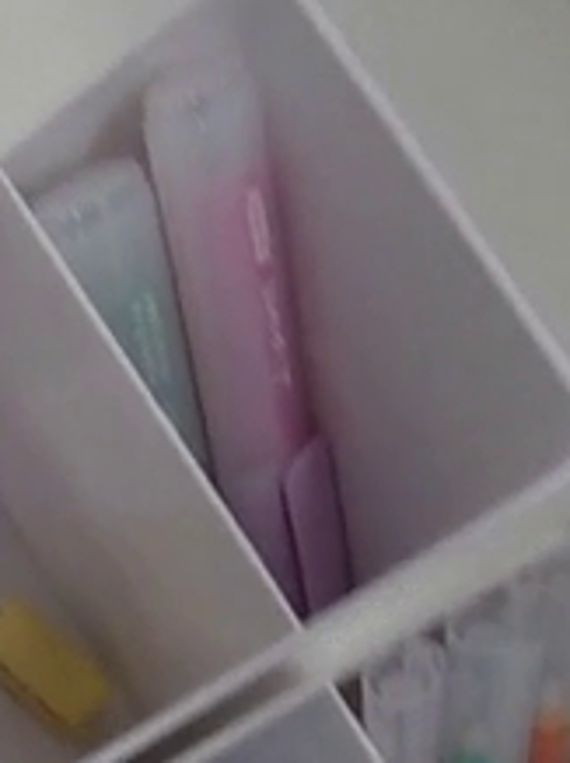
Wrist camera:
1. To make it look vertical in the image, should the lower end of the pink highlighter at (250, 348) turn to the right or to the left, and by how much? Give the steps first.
Ends: lower (311, 611); upper (183, 66)
Result: Turn it to the left by 13 degrees.
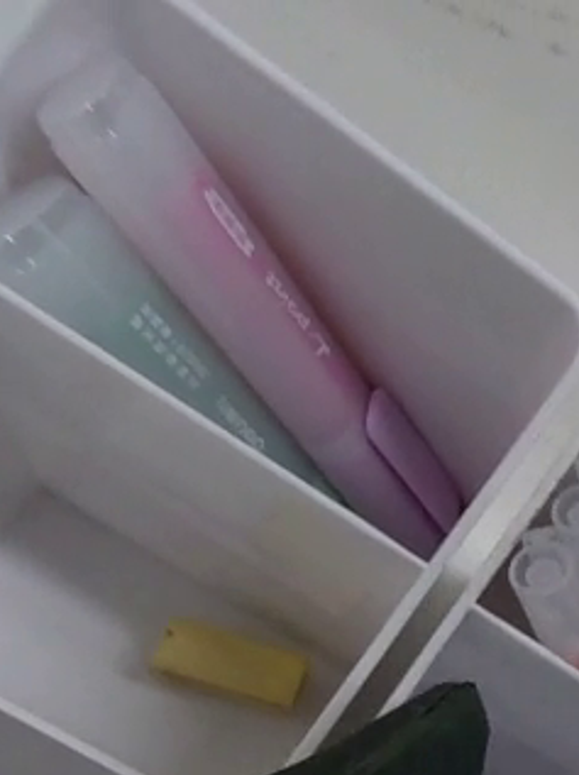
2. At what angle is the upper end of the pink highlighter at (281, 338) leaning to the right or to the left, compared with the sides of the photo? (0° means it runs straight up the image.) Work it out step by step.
Ends: upper (68, 77); lower (447, 542)
Result: To the left by 39 degrees.
